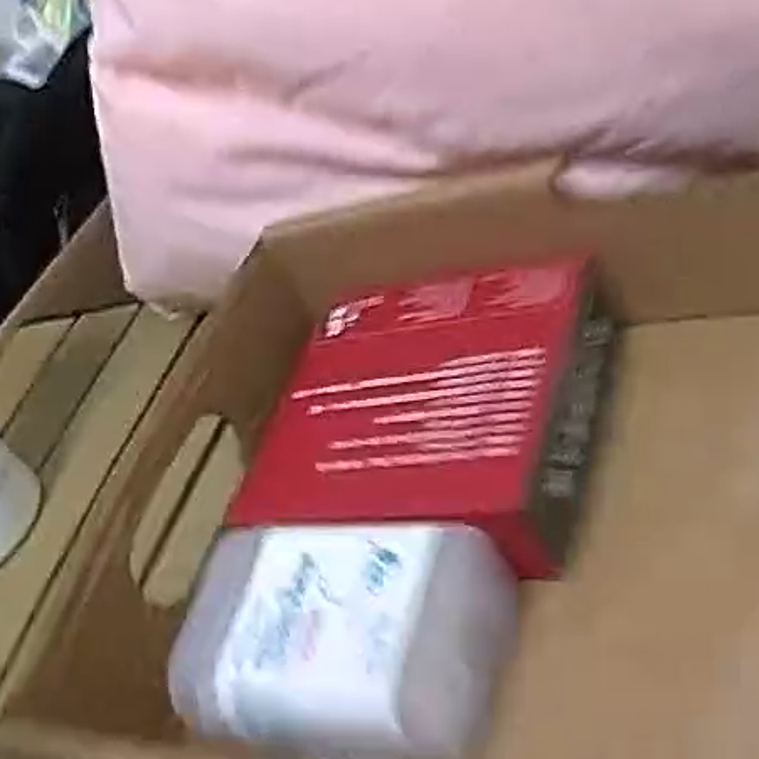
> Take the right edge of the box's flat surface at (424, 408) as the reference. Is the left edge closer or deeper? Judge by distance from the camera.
Deeper
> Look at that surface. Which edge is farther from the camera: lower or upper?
The upper edge
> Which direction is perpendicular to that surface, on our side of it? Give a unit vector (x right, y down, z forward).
(-0.46, -0.67, -0.59)
